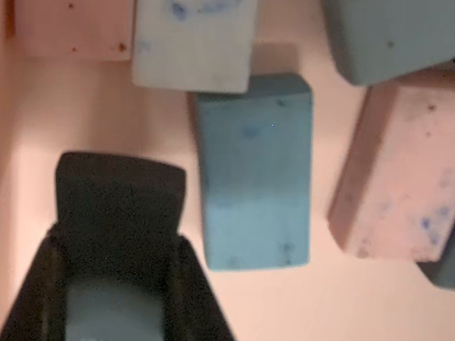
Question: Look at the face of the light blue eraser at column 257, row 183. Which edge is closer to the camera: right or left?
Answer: the left edge

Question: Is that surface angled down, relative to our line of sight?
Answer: yes

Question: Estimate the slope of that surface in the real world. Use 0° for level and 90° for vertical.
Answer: 2°

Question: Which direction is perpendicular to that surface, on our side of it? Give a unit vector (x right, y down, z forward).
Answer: (0.25, 0.58, -0.77)

